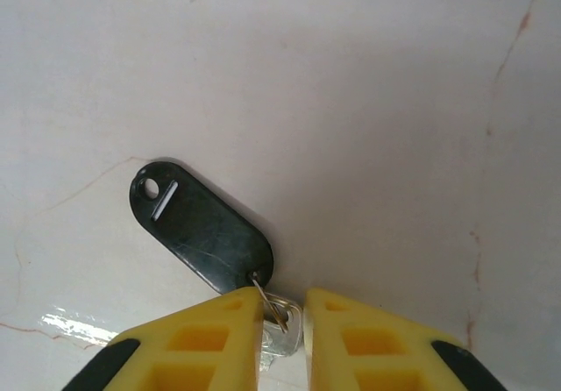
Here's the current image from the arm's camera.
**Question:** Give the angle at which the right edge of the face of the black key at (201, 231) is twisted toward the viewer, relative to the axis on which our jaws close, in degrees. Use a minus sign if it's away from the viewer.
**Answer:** 13

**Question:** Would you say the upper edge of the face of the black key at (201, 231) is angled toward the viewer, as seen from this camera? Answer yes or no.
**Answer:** Yes

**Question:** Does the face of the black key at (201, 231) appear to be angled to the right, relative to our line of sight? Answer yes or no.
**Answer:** No

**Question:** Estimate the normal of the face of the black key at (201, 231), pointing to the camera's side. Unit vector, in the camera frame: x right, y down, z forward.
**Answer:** x=-0.24, y=0.22, z=-0.95

